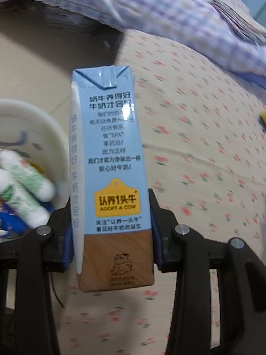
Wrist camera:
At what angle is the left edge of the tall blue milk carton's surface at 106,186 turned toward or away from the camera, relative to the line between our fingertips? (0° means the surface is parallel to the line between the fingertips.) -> 0 deg.
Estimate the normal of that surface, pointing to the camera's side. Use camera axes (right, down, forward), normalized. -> (0.12, -0.10, -0.99)
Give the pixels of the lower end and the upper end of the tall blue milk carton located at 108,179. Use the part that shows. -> 113,291 and 104,66
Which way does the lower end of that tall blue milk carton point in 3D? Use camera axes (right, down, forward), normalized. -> (0.06, 0.99, -0.09)
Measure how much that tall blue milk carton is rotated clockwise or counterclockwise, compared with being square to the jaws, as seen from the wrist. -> Counterclockwise by 3 deg.
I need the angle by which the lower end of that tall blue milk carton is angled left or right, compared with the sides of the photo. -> Right by 2 deg.
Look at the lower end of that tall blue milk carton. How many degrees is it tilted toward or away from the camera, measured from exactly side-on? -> Toward by 7 deg.
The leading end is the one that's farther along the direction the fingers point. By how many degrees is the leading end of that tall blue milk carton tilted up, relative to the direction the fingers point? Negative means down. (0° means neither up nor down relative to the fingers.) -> 60
